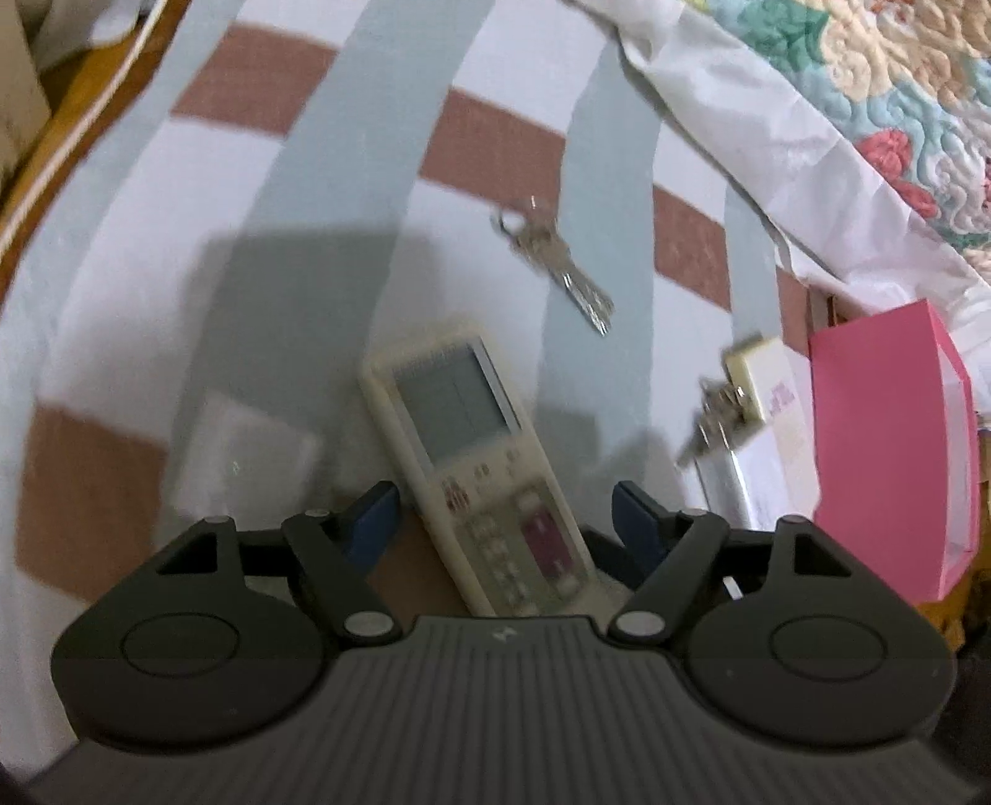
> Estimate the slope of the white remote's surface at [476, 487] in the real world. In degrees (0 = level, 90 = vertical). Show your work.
Normal (right, down, forward): (0.28, -0.04, -0.96)
Up: (0.40, -0.14, -0.91)
Result: 10°
